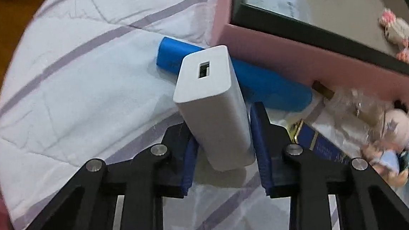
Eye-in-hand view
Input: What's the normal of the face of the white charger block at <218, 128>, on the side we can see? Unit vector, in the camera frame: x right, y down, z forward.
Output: x=-0.02, y=0.69, z=-0.72
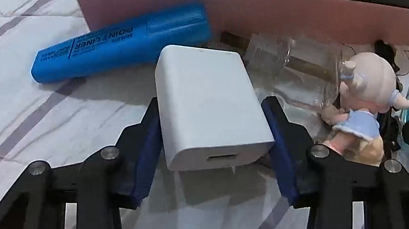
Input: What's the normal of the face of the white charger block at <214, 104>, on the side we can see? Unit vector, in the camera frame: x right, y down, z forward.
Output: x=0.26, y=-0.47, z=-0.84
